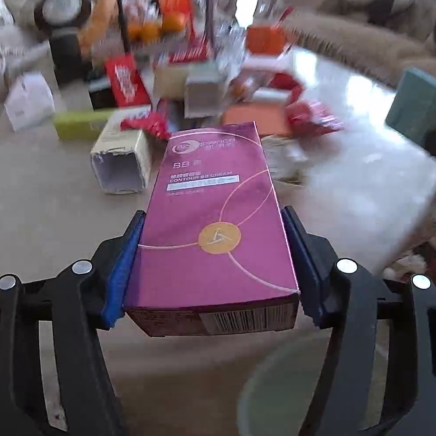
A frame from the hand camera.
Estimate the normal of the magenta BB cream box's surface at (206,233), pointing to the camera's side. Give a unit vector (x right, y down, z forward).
x=-0.13, y=-0.71, z=-0.69
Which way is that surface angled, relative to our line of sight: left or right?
left
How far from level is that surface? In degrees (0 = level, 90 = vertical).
7°
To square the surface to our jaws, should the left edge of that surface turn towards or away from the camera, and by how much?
turn it towards the camera by 9°
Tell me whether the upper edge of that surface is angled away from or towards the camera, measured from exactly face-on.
away
